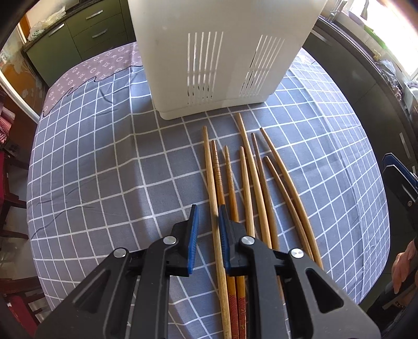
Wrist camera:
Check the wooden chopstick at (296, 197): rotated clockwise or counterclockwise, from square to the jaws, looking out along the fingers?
CCW
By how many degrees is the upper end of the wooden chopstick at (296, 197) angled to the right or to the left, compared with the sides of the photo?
left by 22 degrees
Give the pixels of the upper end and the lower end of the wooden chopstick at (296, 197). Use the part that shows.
(261, 128) and (319, 270)
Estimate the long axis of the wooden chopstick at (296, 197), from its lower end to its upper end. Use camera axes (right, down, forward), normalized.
x=-0.38, y=-0.89, z=0.25
